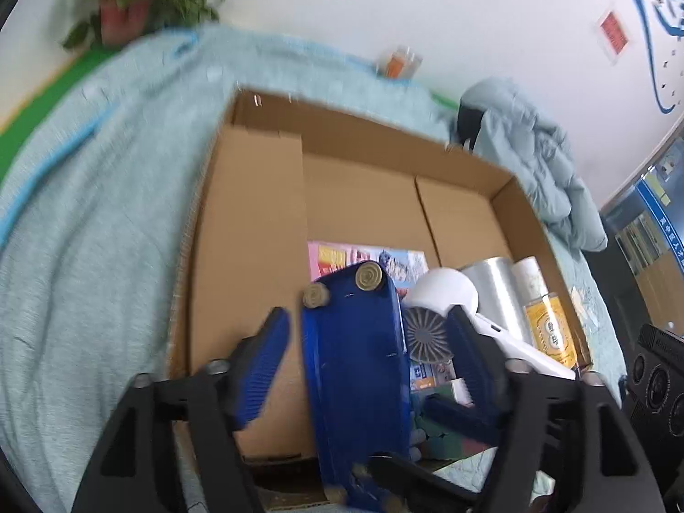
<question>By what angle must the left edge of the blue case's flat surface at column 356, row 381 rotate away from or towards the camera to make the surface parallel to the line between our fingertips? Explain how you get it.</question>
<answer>Normal (right, down, forward): [-0.61, -0.31, -0.73]
Line between the fingertips: [1.00, 0.01, -0.07]
Result: Turn it 34 degrees towards the camera.</answer>
